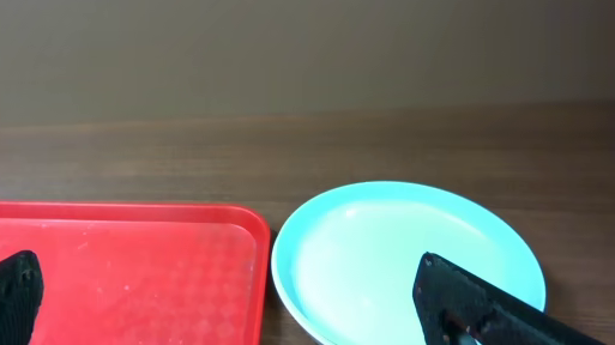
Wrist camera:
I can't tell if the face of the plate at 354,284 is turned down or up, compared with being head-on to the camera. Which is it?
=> up
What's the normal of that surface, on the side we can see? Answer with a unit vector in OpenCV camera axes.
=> [0.00, -0.82, -0.57]
